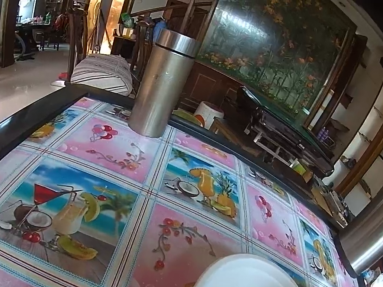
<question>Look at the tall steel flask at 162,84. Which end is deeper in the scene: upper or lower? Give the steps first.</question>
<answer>Ends: upper 187,36; lower 139,133
Axis, lower to upper (right, down, forward): [0.51, -0.78, -0.36]
Result: The lower end</answer>
